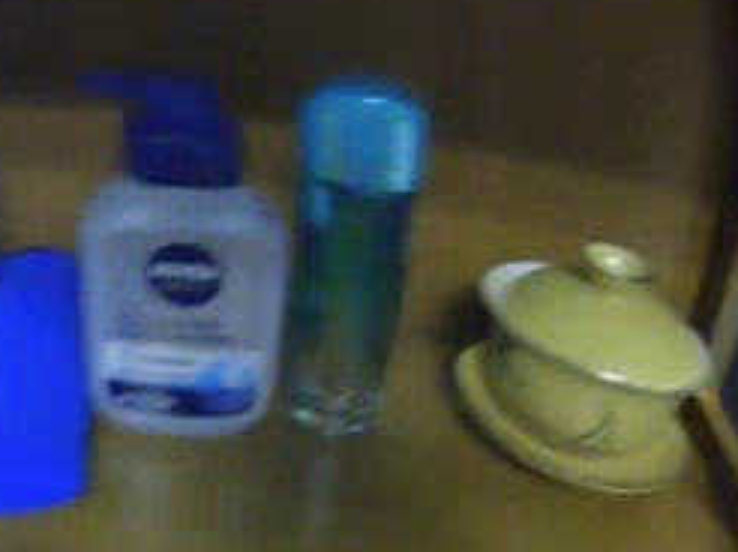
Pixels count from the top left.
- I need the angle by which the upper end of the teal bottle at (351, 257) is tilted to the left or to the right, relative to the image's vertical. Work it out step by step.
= Ends: upper (359, 78); lower (325, 438)
Result: to the right by 5°
